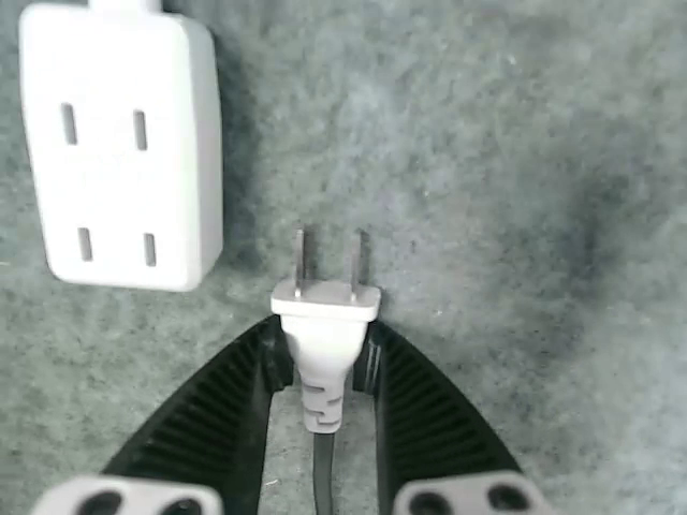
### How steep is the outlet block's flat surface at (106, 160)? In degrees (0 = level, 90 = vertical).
3 deg.

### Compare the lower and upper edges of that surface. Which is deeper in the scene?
The lower edge.

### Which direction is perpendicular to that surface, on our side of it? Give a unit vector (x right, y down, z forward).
(0.05, 0.42, -0.90)

